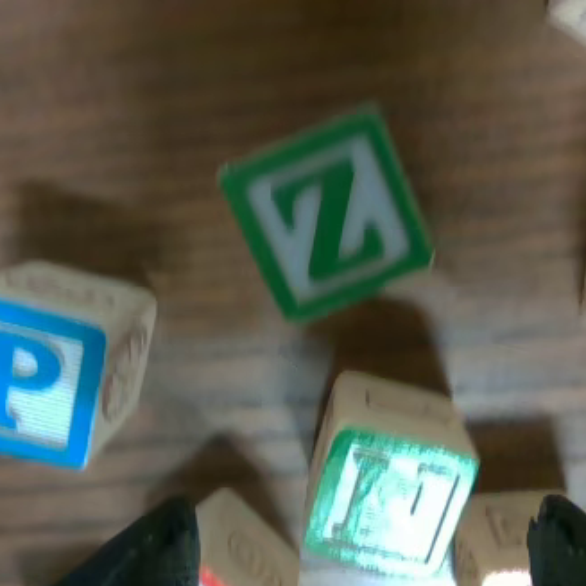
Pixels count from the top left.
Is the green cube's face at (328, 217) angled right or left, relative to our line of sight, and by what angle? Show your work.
Normal (right, down, forward): [-0.09, 0.20, -0.98]
Result: left by 2°
